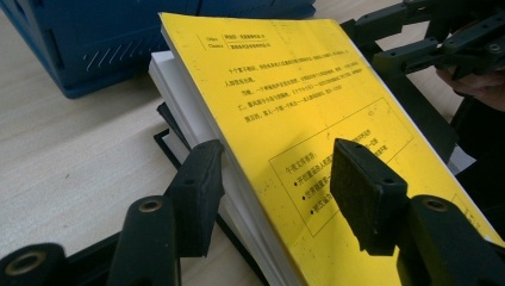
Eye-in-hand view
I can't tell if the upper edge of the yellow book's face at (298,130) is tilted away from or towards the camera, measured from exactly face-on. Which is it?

away

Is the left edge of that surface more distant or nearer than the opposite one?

nearer

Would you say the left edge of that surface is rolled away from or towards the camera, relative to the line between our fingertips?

towards

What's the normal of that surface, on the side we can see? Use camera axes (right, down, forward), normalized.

(0.44, -0.42, -0.79)

